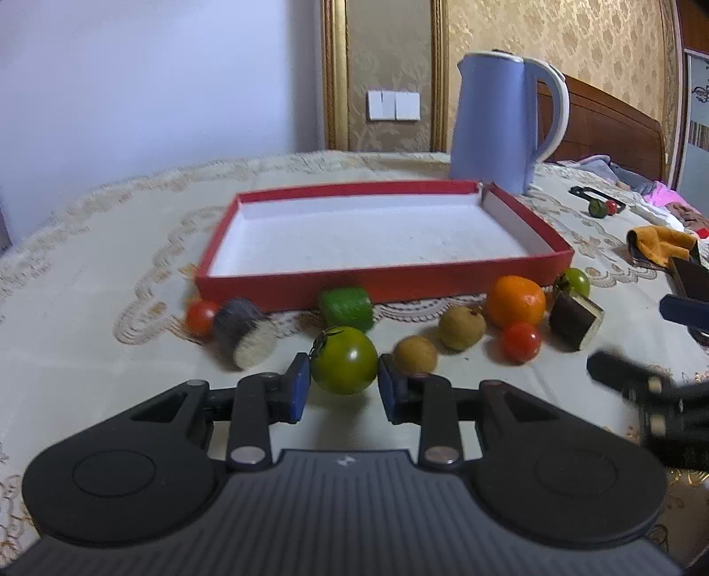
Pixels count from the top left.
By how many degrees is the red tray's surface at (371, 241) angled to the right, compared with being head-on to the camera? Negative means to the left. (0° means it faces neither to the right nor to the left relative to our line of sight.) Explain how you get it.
Normal (right, down, forward): (0.01, -0.80, -0.60)
Result: 4
